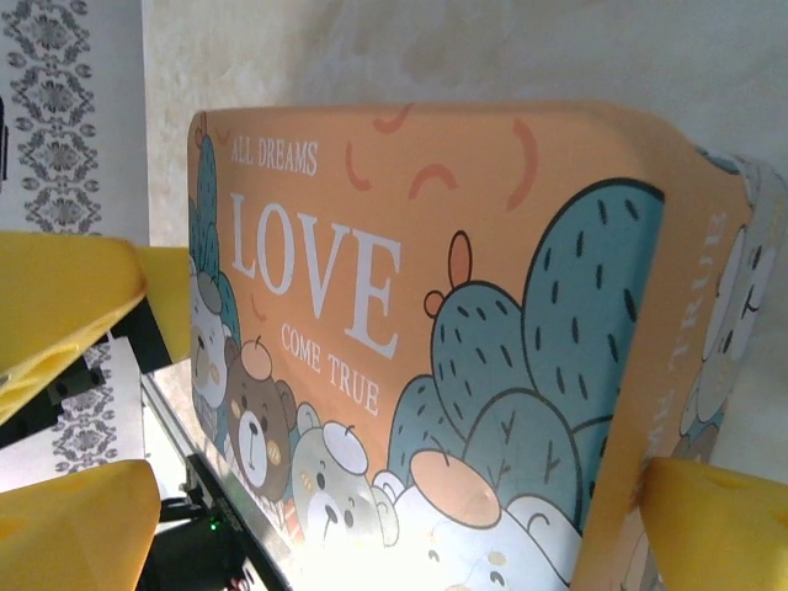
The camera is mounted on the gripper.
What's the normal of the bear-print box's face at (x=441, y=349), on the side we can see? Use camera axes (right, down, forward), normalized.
[-0.76, 0.10, -0.64]
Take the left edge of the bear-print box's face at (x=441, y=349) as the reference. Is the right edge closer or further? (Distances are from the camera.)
Closer
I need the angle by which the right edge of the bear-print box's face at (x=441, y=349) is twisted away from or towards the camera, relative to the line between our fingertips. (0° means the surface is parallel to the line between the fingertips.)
49° towards the camera
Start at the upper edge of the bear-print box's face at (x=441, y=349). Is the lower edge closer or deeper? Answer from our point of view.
Deeper
